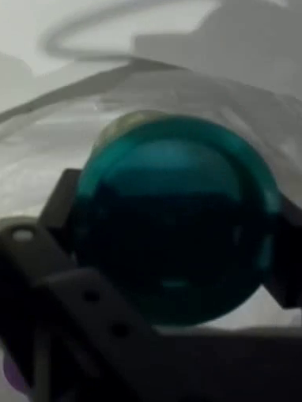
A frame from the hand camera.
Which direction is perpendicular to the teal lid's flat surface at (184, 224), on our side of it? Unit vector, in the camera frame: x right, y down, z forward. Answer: (0.12, 0.24, -0.96)
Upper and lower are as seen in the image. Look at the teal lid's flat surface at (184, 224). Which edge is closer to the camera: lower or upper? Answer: Upper.
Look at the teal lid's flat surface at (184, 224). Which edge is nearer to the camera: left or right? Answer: Left.
